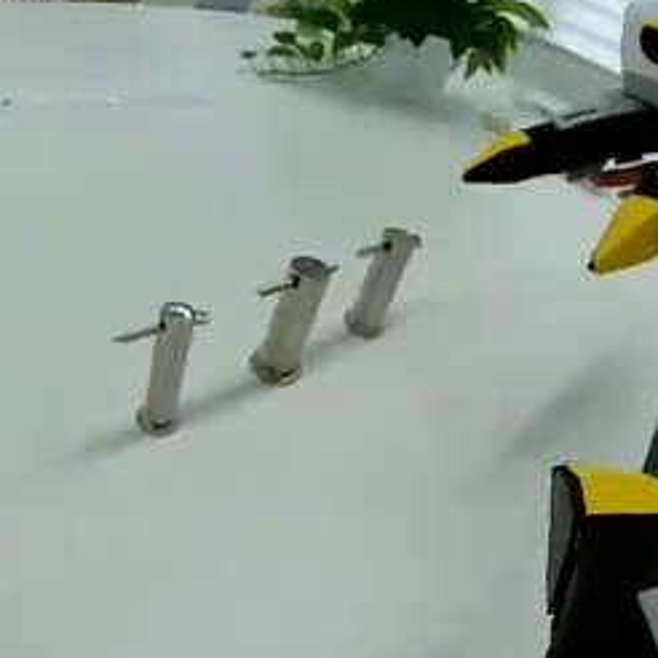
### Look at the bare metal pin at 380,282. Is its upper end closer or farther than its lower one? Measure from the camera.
Closer

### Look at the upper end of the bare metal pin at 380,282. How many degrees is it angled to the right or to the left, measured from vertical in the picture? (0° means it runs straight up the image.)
Right by 21°

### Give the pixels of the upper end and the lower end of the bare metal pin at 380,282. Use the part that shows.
400,228 and 359,336

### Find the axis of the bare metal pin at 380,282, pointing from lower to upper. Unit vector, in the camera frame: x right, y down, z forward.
(0.30, -0.80, -0.52)

